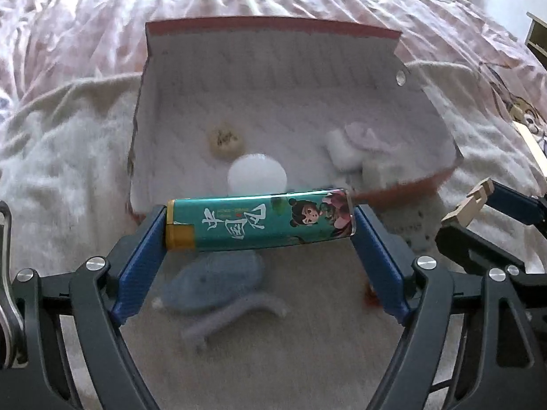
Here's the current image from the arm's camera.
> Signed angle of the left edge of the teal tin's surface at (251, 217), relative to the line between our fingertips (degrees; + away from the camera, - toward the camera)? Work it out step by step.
Normal (right, down, forward): [0.09, -0.28, -0.95]
Line between the fingertips: [1.00, 0.00, 0.05]
Result: -3
